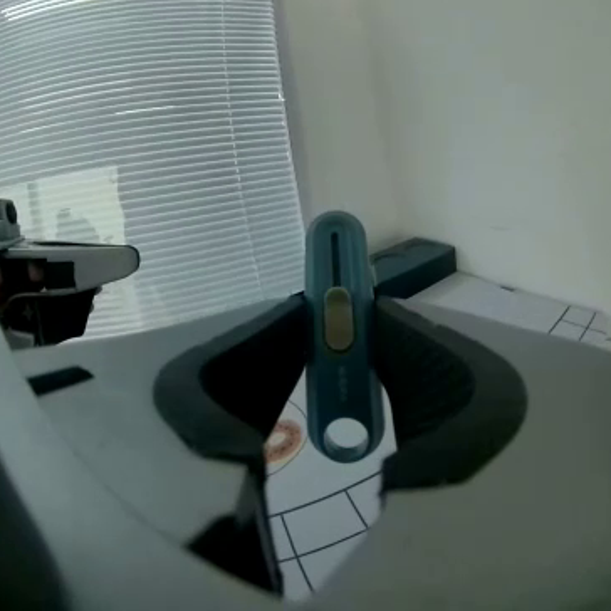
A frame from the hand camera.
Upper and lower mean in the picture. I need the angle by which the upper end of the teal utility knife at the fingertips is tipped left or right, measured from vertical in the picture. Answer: 5 degrees left.
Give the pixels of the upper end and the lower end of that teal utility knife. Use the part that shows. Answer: (331, 212) and (353, 462)
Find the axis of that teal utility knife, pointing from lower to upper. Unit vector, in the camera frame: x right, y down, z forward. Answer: [-0.04, -1.00, 0.07]
